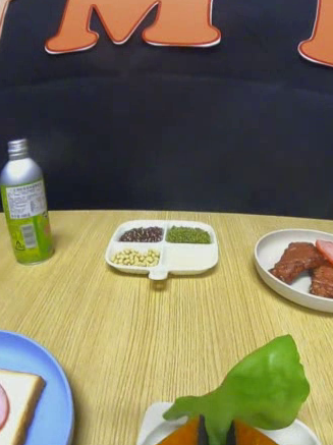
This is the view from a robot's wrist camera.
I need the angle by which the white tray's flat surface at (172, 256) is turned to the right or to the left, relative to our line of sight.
Left by 1°

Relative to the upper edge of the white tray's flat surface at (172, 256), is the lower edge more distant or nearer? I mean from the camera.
Nearer

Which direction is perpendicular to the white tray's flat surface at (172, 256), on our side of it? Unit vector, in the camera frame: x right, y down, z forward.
x=-0.01, y=-0.91, z=-0.40

